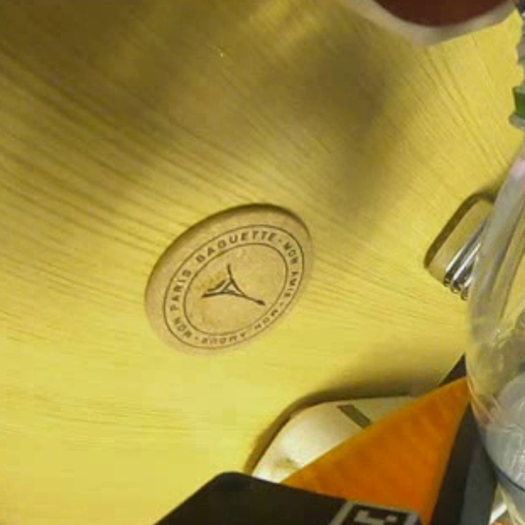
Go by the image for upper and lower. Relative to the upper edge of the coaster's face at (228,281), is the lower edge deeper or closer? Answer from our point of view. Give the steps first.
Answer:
Normal (right, down, forward): (0.56, 0.56, -0.61)
Result: deeper
